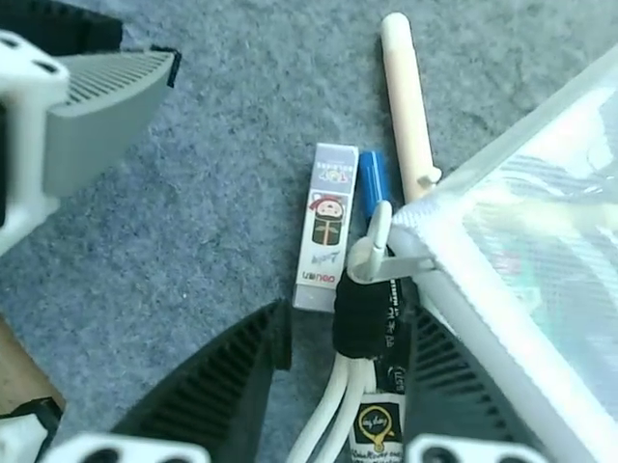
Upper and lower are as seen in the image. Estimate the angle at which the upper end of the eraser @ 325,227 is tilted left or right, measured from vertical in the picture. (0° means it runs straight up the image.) 8° right.
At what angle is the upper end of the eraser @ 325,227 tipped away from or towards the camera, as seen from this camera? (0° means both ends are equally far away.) 6° away.
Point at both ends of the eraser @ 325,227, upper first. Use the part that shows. 337,143 and 314,311
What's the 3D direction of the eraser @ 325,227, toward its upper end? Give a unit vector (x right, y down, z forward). x=0.14, y=-0.99, z=0.08
